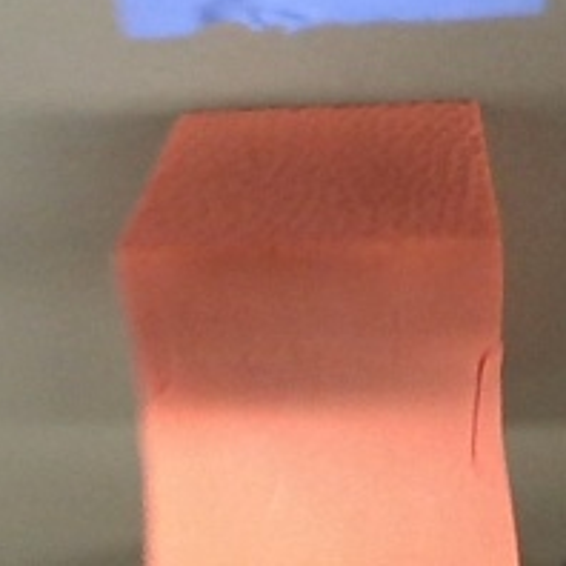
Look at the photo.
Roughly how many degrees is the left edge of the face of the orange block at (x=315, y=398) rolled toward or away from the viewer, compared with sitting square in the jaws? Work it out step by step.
Normal (right, down, forward): x=-0.06, y=0.50, z=-0.86
Line between the fingertips: x=1.00, y=-0.01, z=-0.07
Result: 0°
